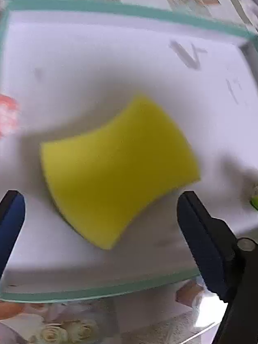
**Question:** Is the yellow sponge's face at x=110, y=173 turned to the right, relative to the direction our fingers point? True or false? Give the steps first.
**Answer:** Normal (right, down, forward): x=0.25, y=-0.15, z=-0.96
Fingers: x=-0.12, y=-0.42, z=0.90
Result: true

